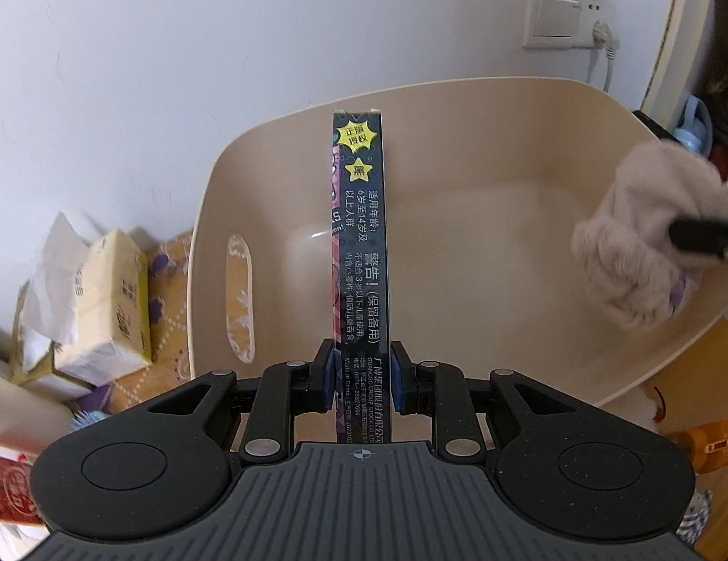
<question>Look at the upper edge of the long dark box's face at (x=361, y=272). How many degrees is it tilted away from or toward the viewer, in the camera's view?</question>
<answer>away by 6 degrees</answer>
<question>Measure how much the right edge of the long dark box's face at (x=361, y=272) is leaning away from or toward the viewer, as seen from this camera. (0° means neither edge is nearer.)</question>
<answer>away by 1 degree</answer>
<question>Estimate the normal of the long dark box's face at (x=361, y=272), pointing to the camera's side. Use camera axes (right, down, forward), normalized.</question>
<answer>[0.03, -0.09, -1.00]</answer>
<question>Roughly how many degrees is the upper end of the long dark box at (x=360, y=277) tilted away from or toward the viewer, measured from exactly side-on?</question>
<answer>away by 7 degrees</answer>
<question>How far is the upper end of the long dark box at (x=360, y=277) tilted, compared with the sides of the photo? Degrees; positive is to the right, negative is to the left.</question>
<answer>-1</answer>
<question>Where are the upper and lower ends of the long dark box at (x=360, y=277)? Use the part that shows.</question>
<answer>(x=356, y=111) and (x=364, y=443)</answer>
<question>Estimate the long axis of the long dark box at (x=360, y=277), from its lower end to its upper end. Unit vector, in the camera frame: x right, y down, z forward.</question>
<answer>[-0.02, -1.00, 0.09]</answer>
